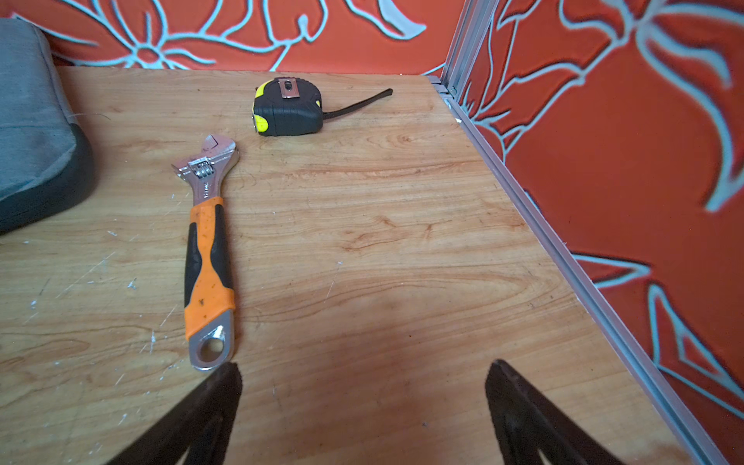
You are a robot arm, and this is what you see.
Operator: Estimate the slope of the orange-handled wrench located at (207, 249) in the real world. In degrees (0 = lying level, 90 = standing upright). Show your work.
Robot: Ends: upper (204, 132); lower (211, 369)
Axis, lower to upper (right, down, forward): (-0.37, -0.76, 0.53)
Up: (0.13, -0.61, -0.78)
Result: 0 degrees
